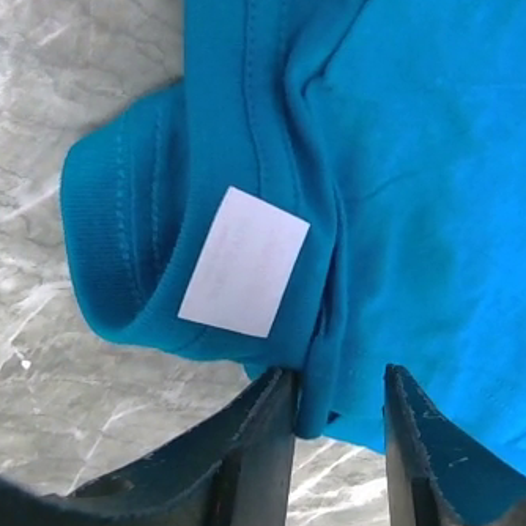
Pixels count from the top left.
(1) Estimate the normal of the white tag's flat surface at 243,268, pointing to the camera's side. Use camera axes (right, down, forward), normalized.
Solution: [0.38, 0.37, -0.85]
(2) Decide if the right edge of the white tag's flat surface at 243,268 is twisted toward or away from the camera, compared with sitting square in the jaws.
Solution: away from the camera
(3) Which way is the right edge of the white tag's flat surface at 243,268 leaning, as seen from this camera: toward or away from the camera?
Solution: away from the camera
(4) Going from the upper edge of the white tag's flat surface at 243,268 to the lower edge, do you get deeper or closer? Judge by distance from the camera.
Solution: deeper
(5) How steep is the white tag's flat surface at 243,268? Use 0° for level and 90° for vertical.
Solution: 16 deg
